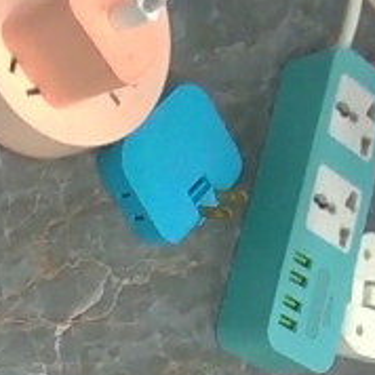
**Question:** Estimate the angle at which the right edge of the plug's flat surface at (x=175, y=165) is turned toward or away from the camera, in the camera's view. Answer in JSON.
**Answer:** {"direction": "away", "degrees": 45}

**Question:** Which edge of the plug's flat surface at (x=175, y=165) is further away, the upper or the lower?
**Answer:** The upper edge

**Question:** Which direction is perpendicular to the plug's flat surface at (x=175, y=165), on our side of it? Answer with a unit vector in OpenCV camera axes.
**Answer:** x=0.72, y=-0.09, z=-0.69

